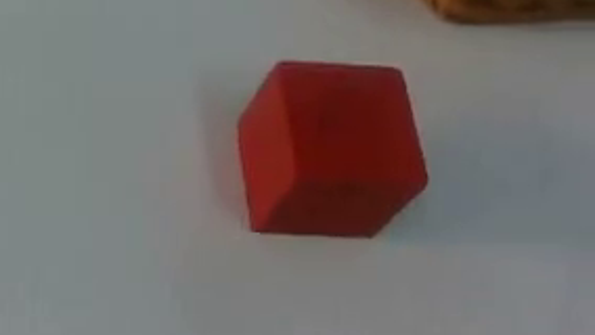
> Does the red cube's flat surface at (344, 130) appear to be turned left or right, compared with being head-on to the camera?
Right.
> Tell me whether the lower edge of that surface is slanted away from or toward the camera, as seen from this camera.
Toward.
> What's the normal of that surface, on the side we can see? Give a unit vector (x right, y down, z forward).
x=0.34, y=-0.48, z=-0.81
